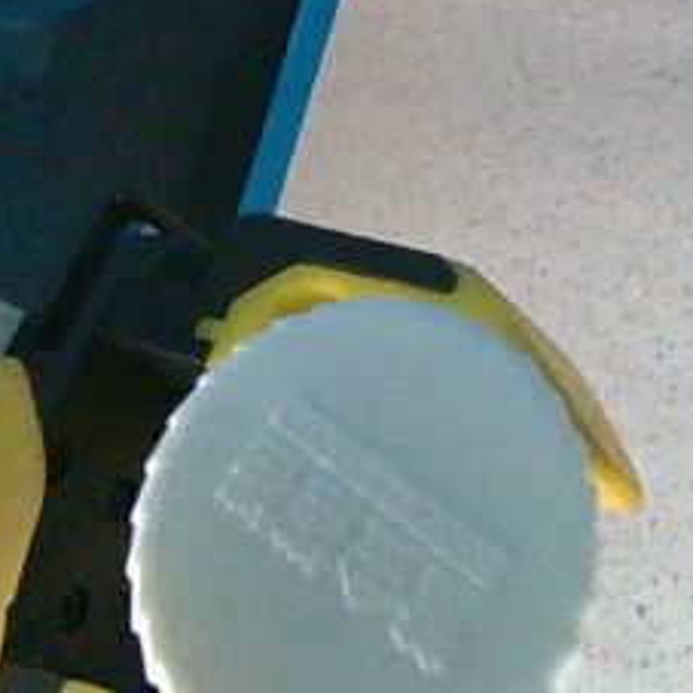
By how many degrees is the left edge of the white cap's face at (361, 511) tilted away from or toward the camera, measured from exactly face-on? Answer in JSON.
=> {"direction": "away", "degrees": 4}
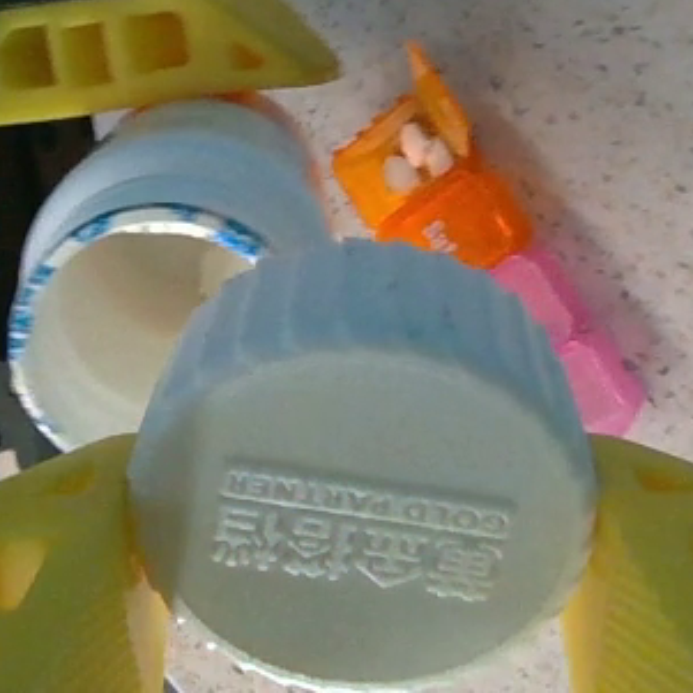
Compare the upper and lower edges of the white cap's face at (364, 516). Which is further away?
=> lower
